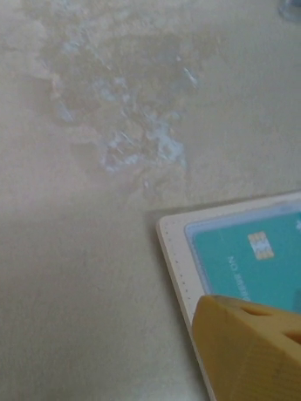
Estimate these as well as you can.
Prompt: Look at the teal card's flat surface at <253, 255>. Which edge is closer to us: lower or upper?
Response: Lower.

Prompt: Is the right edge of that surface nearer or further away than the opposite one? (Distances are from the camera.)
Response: Further away.

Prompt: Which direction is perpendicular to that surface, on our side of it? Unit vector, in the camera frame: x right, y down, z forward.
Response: [0.33, -0.36, -0.87]

